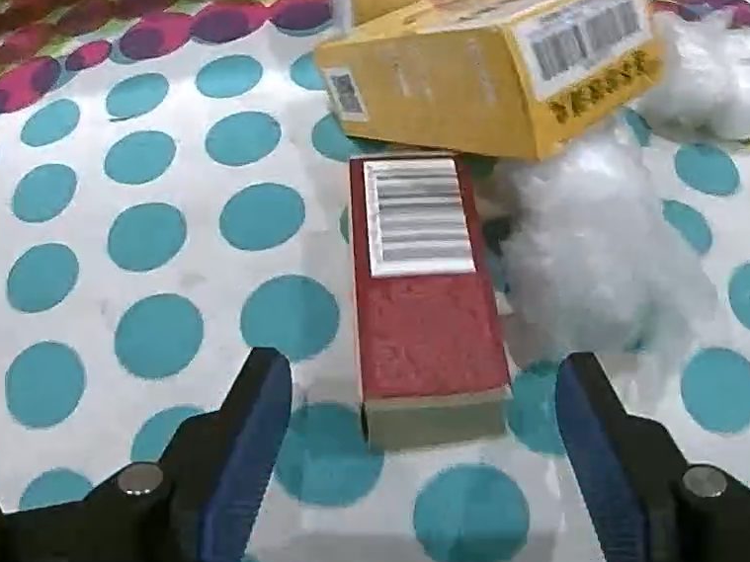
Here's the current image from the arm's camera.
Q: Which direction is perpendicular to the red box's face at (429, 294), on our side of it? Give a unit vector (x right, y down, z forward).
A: (-0.09, -0.51, -0.86)
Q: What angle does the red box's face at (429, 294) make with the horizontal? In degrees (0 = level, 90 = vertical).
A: 4 degrees
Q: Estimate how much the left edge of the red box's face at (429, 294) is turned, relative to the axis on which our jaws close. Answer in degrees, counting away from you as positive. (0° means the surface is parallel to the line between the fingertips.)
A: 2
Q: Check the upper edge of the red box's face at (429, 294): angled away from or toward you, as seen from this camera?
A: Away
